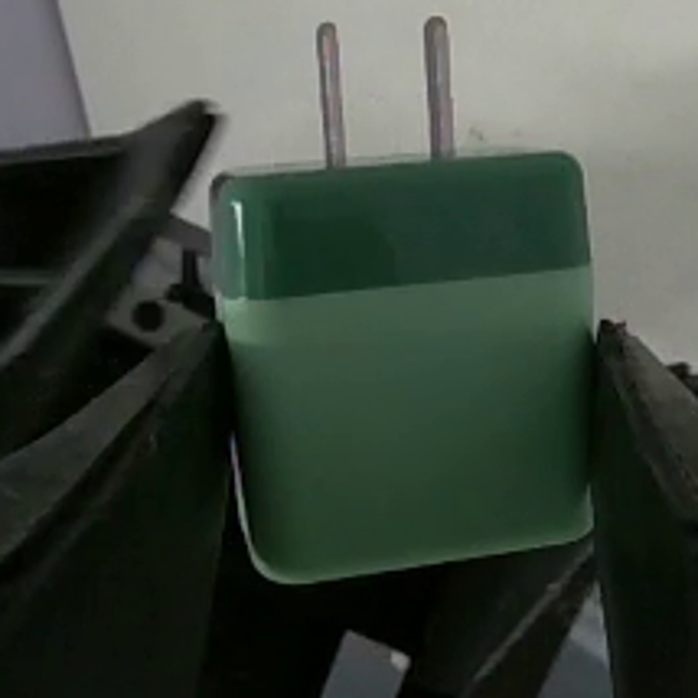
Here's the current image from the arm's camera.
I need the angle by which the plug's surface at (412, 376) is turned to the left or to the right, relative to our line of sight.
To the right by 8 degrees
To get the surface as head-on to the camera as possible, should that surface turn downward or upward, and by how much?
Turn it upward by 13 degrees
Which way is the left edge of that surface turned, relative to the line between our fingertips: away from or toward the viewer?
Toward the viewer
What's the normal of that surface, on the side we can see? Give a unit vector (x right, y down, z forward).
(0.09, 0.21, -0.97)
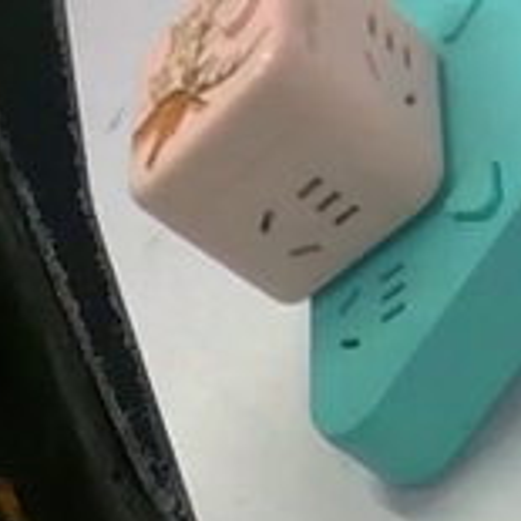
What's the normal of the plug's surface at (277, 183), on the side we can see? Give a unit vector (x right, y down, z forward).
(-0.01, 0.68, -0.74)
